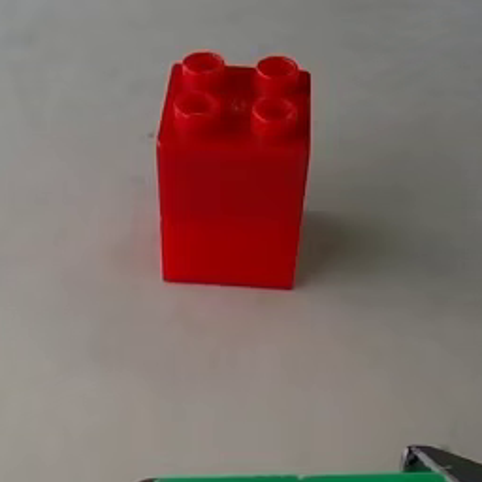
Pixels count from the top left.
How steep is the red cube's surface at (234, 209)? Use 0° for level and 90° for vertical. 82 deg
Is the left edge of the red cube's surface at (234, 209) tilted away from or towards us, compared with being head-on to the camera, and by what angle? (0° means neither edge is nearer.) away from us by 7 deg
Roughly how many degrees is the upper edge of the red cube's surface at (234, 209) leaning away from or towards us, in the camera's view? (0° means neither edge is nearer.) towards us by 32 deg
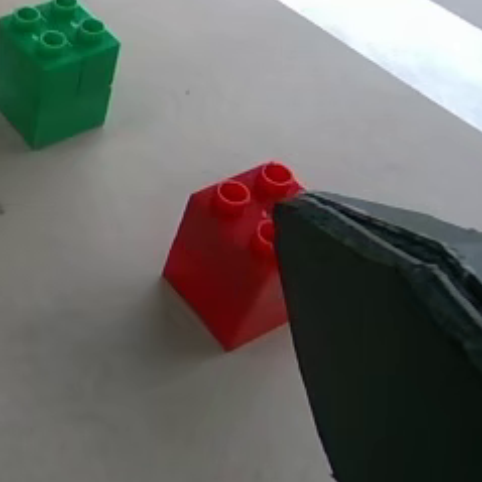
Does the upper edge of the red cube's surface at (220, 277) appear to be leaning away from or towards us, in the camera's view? towards us
